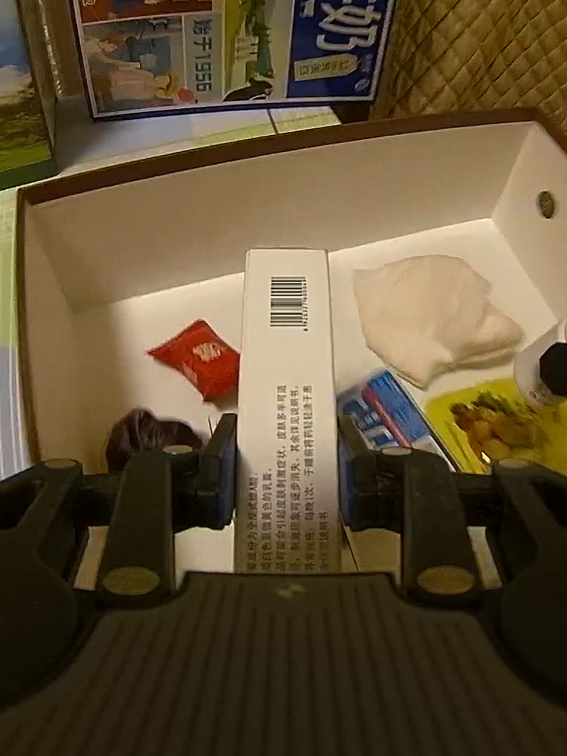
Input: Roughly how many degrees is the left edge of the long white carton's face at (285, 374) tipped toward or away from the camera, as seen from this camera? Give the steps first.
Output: Normal (right, down, forward): (0.02, -0.36, -0.93)
Result: 2 deg toward
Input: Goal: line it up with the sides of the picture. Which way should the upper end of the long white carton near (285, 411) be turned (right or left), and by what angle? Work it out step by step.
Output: Ends: upper (282, 248); lower (289, 572)
Result: Turn it 1 deg right
